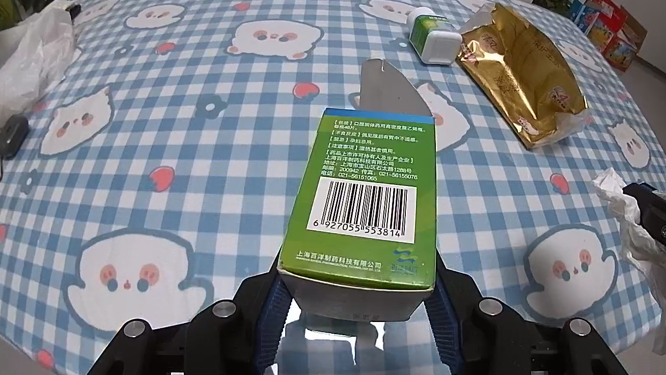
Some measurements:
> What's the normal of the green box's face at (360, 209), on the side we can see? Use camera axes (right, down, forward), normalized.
(-0.01, -0.54, -0.84)
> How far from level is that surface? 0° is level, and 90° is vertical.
4 deg
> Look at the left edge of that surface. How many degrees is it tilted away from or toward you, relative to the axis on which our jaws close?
toward by 2 deg
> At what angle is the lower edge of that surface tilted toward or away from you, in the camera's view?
toward by 29 deg
